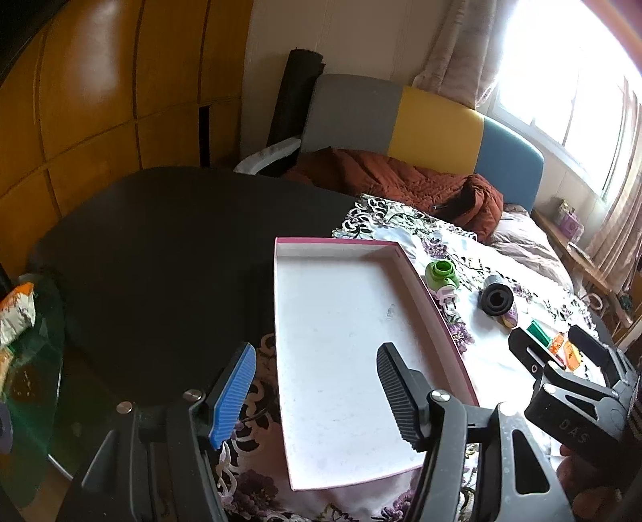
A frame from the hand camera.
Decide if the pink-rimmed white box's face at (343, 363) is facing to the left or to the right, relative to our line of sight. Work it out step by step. Normal (right, down, forward): [0.13, -0.76, -0.63]
Result: right
